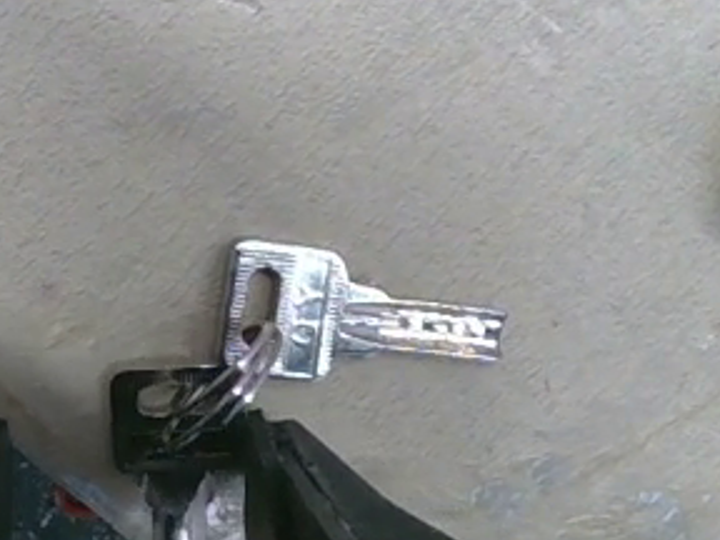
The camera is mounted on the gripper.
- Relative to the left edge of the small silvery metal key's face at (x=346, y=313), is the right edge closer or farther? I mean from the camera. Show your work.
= Normal (right, down, forward): [0.27, 0.28, -0.92]
Result: farther
